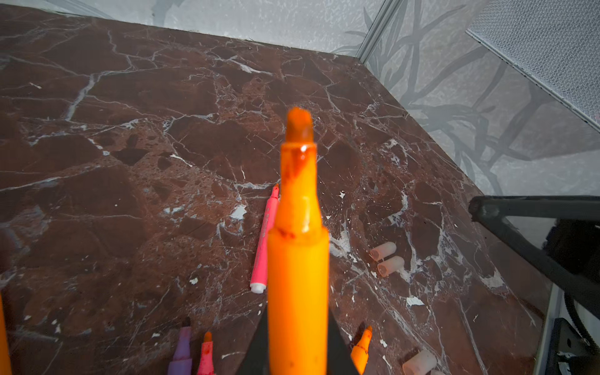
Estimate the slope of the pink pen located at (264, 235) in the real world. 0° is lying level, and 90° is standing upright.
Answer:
0 degrees
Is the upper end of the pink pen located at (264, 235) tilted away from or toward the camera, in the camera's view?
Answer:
away from the camera
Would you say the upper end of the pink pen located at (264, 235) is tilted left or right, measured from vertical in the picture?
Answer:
right
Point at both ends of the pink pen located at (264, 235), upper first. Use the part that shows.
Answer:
(275, 183) and (253, 293)
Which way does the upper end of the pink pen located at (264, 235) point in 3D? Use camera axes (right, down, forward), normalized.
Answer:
x=0.09, y=-0.78, z=0.62
